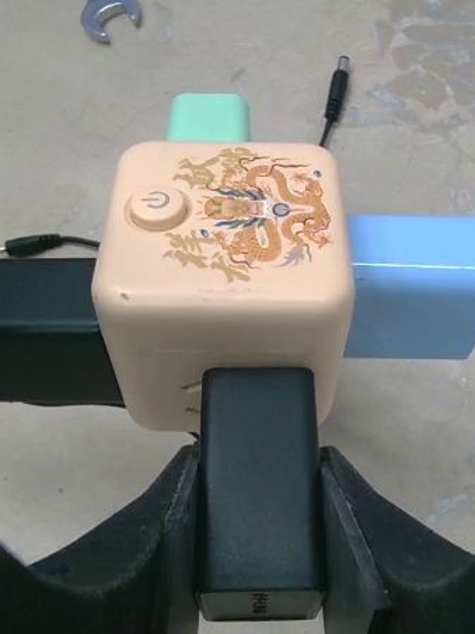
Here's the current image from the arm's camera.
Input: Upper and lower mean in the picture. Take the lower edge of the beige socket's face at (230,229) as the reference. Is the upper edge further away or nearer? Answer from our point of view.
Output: Further away.
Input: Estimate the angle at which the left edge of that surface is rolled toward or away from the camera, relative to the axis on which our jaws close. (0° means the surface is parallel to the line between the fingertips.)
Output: 1 deg toward.
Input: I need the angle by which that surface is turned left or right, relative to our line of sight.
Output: 2 deg left.
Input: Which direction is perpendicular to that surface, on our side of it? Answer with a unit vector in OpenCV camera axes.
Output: x=-0.02, y=-0.60, z=-0.80
